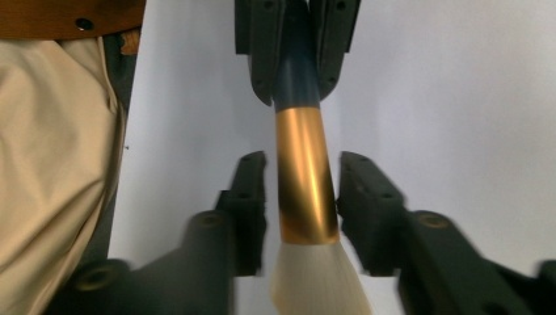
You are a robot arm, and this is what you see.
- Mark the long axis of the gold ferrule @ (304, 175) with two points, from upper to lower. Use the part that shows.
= (296, 107) and (313, 245)
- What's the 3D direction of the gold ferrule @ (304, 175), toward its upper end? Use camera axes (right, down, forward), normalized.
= (-0.11, -0.97, 0.20)
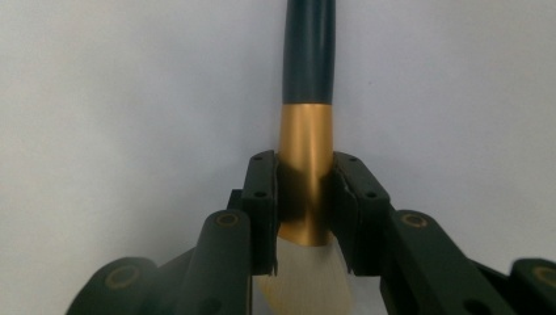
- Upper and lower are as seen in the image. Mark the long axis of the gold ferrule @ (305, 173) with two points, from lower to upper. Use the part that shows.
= (303, 244) and (306, 104)
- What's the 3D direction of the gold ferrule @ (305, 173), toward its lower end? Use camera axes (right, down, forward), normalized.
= (-0.01, 1.00, 0.04)
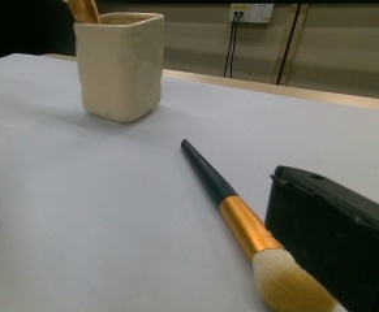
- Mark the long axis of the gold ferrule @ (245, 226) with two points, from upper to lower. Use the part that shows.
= (225, 200) and (268, 255)
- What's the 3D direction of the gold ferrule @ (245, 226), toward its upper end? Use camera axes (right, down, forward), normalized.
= (-0.37, -0.50, 0.78)
